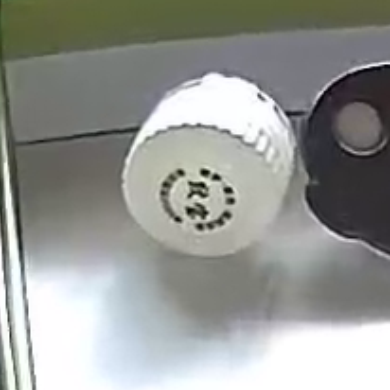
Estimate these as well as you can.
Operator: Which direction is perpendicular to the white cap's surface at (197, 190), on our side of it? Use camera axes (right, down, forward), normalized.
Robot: (-0.21, 0.47, -0.86)
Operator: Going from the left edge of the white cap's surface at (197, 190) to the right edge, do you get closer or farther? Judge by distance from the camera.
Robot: Closer
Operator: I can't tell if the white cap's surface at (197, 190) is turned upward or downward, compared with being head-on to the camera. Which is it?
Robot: Downward
